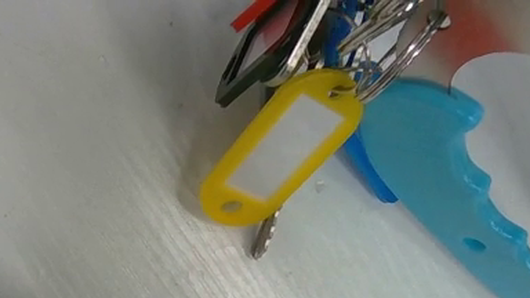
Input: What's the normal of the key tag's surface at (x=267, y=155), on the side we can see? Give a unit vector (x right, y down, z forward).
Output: (0.12, 0.64, -0.76)
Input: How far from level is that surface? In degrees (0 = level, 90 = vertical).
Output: 49°
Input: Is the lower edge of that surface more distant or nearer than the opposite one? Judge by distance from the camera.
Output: more distant
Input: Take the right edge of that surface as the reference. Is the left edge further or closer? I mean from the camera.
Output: closer
